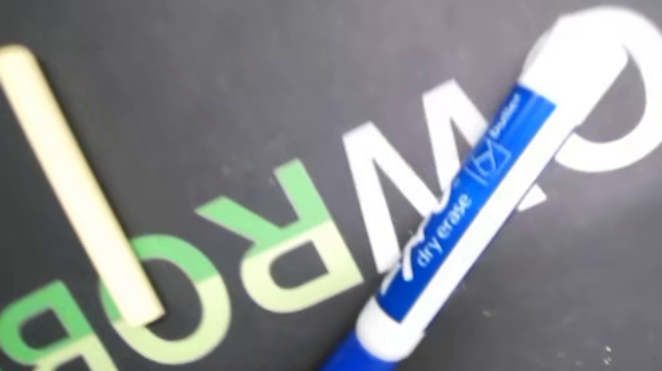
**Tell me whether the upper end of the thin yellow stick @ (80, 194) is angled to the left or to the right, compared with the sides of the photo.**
Left.

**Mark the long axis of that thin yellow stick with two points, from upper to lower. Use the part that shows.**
(6, 46) and (149, 322)

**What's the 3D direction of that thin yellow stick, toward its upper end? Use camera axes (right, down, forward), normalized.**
(-0.41, -0.91, 0.01)

